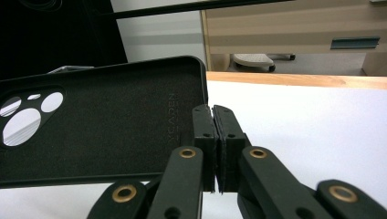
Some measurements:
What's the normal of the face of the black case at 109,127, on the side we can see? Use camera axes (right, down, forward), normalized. x=-0.17, y=-0.60, z=-0.78
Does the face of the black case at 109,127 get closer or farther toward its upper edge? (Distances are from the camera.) Farther.
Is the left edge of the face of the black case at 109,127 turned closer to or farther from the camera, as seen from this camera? Farther.
